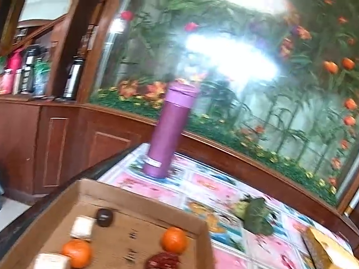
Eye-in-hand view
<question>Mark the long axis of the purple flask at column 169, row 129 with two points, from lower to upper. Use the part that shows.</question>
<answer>column 152, row 177 and column 186, row 83</answer>
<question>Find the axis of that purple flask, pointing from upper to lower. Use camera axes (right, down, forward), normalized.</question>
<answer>[-0.33, 0.93, 0.16]</answer>
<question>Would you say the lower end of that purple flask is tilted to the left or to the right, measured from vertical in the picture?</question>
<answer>Left.</answer>
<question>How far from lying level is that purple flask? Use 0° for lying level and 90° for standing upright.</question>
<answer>89 degrees.</answer>
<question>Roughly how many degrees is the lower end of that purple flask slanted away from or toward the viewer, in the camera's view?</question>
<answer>Away by 9 degrees.</answer>
